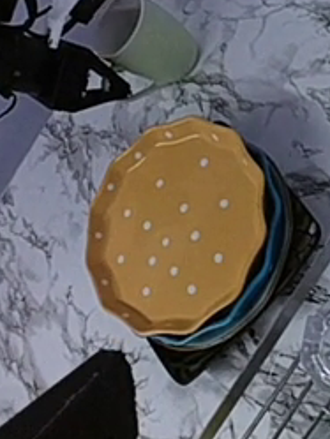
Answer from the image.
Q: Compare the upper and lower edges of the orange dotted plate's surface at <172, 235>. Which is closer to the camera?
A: the lower edge
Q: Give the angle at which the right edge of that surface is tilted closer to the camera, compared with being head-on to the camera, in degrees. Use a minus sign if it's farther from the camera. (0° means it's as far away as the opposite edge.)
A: 38
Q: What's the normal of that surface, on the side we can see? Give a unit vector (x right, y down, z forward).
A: [-0.61, -0.26, -0.75]
